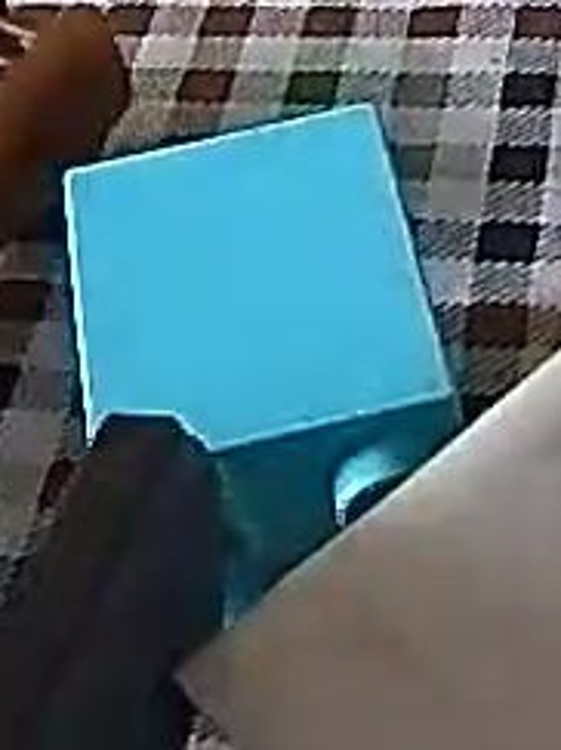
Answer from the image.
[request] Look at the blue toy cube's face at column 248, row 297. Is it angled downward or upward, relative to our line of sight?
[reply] Up.
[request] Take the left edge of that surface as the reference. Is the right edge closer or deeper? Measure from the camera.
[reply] Closer.
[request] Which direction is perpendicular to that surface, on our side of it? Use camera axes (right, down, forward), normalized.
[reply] [-0.19, -0.63, -0.75]
